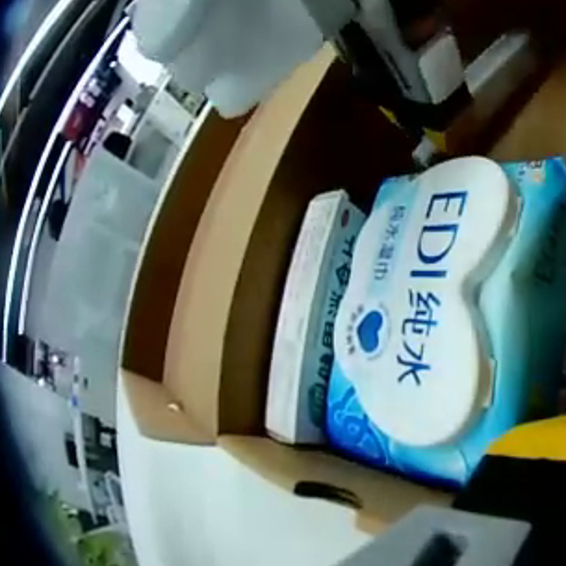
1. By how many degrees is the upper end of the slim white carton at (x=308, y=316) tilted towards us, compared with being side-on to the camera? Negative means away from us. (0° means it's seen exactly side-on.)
-8
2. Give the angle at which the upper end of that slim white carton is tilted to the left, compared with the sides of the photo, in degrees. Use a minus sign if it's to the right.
-11
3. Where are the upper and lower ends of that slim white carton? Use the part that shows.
(x=342, y=190) and (x=293, y=445)
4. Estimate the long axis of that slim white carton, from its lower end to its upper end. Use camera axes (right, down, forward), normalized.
x=0.28, y=-0.94, z=0.17
